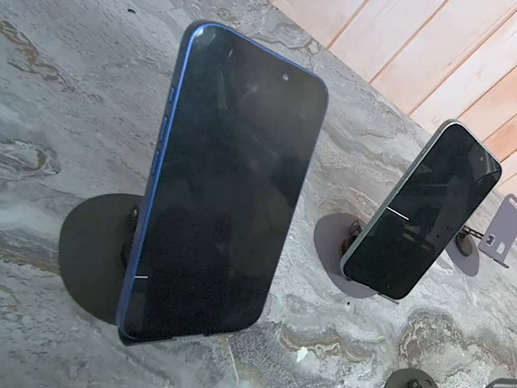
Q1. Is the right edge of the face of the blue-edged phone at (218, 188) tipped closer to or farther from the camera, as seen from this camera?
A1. farther

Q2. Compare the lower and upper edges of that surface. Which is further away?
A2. lower

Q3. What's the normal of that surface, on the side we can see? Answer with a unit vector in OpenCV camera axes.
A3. x=0.39, y=0.33, z=-0.86

